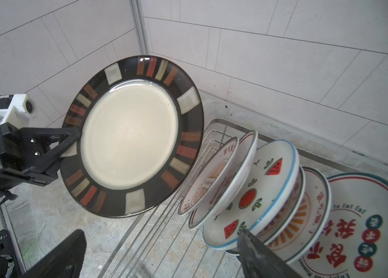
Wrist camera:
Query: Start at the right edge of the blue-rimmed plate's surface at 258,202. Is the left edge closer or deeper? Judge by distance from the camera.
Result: Deeper.
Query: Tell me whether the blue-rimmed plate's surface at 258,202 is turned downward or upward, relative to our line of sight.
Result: Up.
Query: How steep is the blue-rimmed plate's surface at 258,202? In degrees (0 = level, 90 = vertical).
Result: 72°.
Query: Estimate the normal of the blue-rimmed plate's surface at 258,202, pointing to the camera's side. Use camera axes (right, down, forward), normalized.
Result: x=-0.80, y=-0.60, z=0.05
